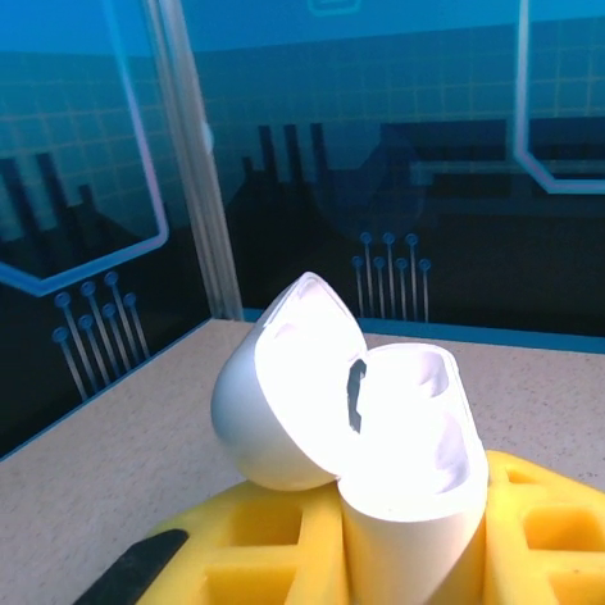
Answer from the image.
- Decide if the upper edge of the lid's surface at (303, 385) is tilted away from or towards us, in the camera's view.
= Away from us
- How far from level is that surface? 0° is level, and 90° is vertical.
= 59 deg
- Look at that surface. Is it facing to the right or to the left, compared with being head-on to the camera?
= To the right
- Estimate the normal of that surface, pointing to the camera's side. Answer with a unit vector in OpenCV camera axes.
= x=0.77, y=-0.56, z=-0.30
